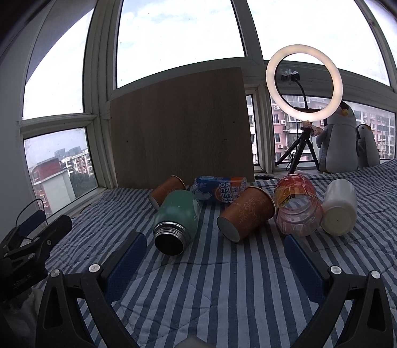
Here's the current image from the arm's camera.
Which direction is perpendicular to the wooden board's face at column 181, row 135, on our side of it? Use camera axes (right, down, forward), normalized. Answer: x=-0.23, y=0.16, z=-0.96
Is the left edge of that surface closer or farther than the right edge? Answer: farther
